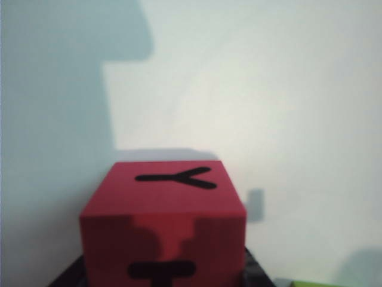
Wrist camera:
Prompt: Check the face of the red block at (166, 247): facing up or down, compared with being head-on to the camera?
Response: Down

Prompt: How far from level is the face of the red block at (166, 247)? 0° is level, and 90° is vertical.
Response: 3°

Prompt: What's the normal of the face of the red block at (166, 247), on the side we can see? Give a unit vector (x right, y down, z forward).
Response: x=0.05, y=0.27, z=-0.96

